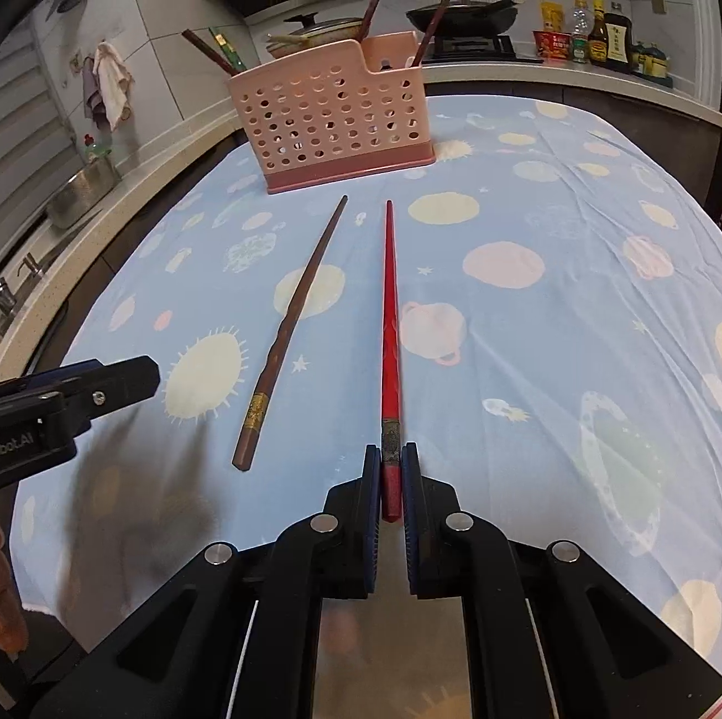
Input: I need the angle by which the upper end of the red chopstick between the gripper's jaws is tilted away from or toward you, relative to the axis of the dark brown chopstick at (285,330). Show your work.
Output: Ends: upper (390,200); lower (391,522)
Axis, lower to upper (right, down, forward): x=0.05, y=-0.77, z=0.64
Other ends: upper (346,195); lower (238,470)
Other axis, lower to upper: x=0.17, y=-0.81, z=0.57
Result: away by 4°
